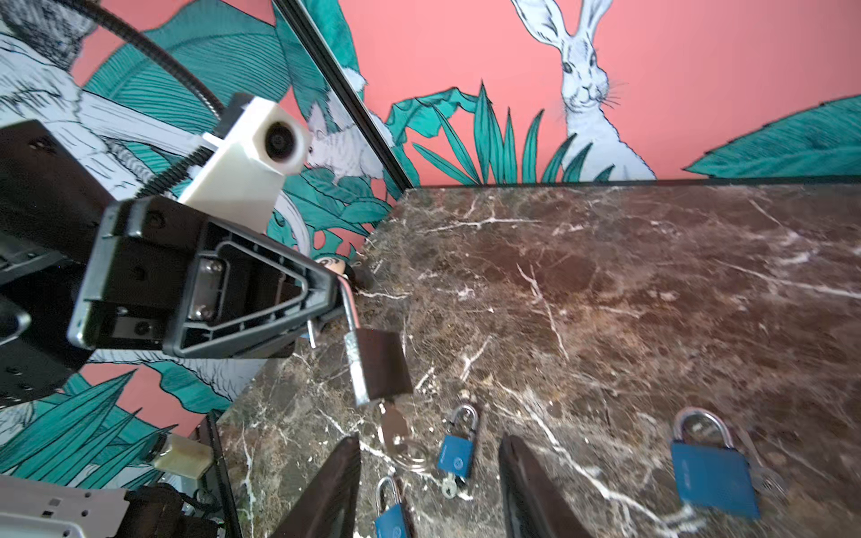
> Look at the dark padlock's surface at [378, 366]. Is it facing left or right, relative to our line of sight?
right
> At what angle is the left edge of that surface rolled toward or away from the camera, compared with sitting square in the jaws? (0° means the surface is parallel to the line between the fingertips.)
37° toward
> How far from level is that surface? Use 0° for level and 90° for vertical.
68°
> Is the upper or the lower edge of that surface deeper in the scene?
upper
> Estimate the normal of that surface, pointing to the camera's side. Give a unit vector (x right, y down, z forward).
[0.62, -0.51, -0.59]
